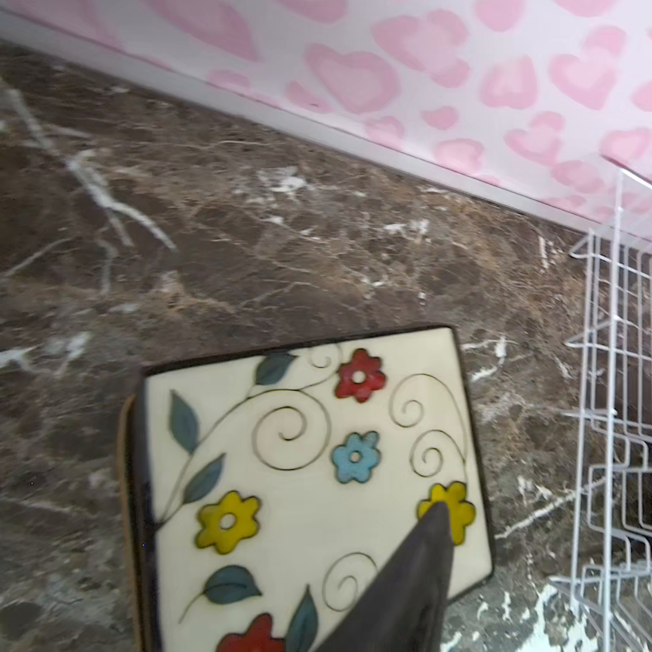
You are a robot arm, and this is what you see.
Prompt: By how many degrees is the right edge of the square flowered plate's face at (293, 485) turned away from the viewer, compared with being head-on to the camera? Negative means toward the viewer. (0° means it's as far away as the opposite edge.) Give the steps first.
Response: Normal (right, down, forward): (0.09, -0.18, -0.98)
Result: 3

